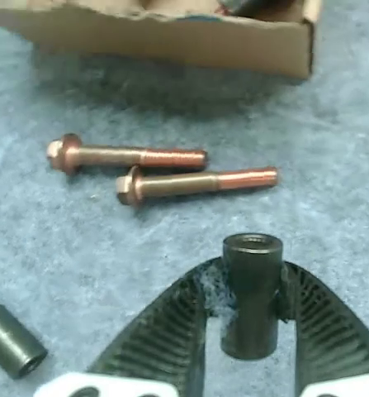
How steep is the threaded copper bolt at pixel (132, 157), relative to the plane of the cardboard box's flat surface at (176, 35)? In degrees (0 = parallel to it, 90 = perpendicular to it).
5 deg
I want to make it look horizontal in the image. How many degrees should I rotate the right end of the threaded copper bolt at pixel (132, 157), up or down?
turn it 3 deg up
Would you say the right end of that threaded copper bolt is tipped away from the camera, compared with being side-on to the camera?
no
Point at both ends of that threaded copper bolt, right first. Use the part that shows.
(206, 161) and (47, 152)
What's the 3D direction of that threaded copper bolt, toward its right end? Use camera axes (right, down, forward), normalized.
[0.96, 0.06, -0.28]
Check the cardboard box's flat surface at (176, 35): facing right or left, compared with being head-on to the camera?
left
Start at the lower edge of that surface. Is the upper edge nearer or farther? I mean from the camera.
nearer
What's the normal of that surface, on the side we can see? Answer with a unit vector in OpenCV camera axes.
[-0.13, 0.99, 0.05]
